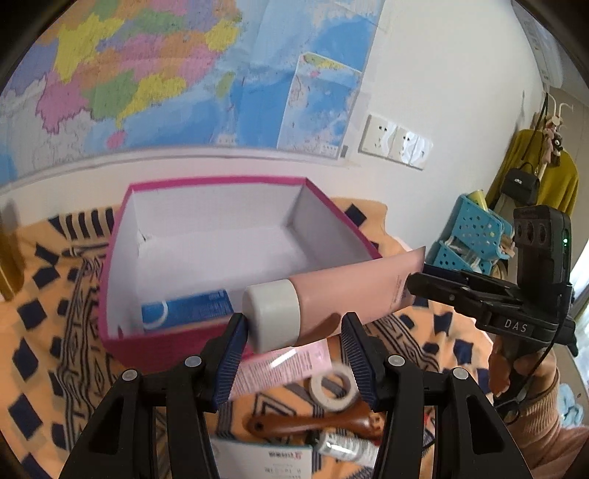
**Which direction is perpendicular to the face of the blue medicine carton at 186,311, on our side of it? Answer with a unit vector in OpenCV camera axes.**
[0.28, -0.76, -0.58]

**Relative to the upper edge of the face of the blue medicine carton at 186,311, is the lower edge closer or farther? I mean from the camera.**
closer

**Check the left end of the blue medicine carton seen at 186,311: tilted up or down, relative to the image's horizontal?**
down

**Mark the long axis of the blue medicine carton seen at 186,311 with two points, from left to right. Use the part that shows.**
141,320 and 231,301

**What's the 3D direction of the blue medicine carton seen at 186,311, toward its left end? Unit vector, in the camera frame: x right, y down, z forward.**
[-0.83, 0.11, -0.54]

